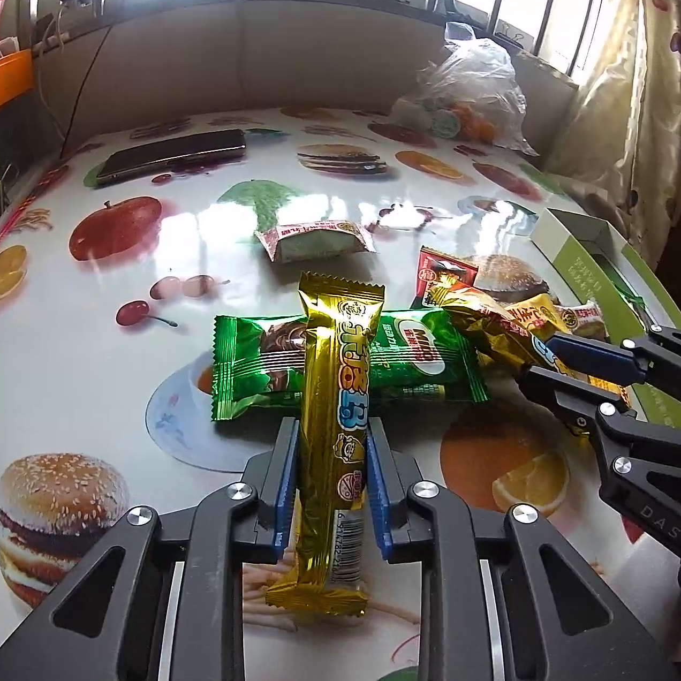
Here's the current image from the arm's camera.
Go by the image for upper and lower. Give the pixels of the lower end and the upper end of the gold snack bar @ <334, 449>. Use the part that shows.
<323, 621> and <343, 274>
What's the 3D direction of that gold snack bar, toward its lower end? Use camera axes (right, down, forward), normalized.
x=-0.04, y=0.92, z=-0.38
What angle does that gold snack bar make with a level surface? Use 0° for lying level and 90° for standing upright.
14°.
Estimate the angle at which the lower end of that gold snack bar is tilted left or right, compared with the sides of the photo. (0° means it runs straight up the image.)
Left by 3°.
